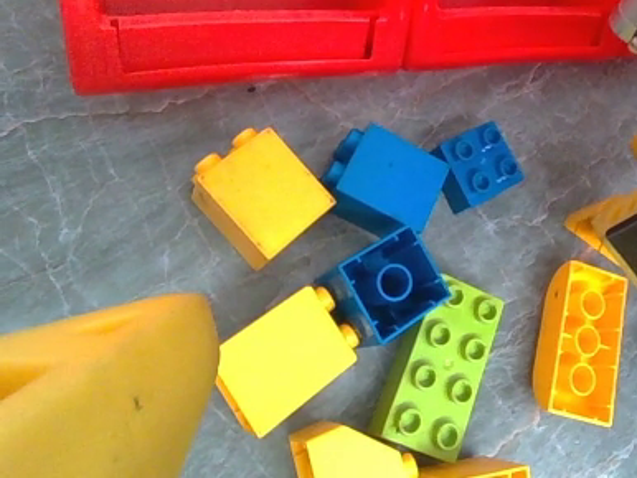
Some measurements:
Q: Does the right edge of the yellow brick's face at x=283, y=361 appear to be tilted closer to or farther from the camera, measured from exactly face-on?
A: farther
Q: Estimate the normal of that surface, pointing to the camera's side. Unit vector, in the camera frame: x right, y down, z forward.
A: (0.21, -0.17, -0.96)
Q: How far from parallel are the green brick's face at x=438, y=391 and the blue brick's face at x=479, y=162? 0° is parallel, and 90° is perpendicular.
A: 3 degrees
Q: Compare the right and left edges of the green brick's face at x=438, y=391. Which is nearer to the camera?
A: left
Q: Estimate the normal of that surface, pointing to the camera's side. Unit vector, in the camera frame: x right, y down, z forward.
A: (0.20, -0.19, -0.96)
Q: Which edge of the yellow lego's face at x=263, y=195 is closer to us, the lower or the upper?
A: lower
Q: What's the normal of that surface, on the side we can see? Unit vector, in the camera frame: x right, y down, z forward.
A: (0.20, -0.17, -0.97)
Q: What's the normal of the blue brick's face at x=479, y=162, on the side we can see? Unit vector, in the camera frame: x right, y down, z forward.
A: (0.23, -0.15, -0.96)
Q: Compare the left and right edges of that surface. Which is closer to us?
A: left
